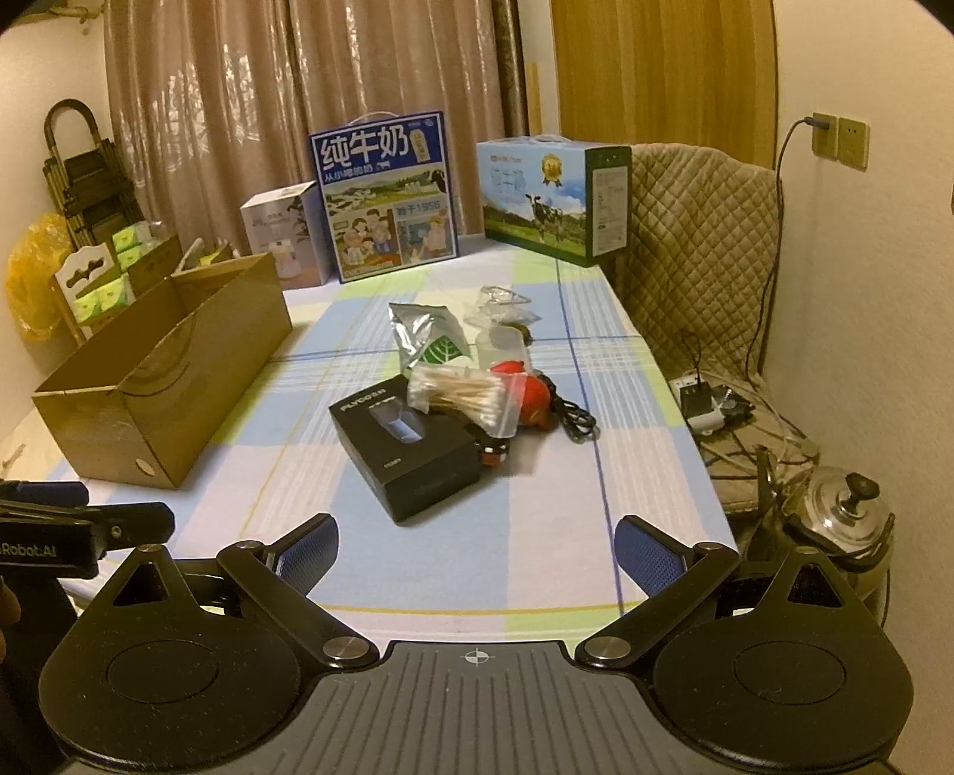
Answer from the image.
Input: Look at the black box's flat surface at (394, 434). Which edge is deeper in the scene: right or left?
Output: Left
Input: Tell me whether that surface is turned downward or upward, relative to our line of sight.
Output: Up
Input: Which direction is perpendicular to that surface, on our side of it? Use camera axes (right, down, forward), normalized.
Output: x=-0.11, y=-0.81, z=-0.58
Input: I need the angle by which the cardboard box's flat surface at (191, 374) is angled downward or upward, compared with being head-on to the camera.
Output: 3° up
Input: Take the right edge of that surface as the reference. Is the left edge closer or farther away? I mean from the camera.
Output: Closer
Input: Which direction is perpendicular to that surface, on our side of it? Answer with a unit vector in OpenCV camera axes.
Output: x=0.99, y=-0.01, z=-0.10
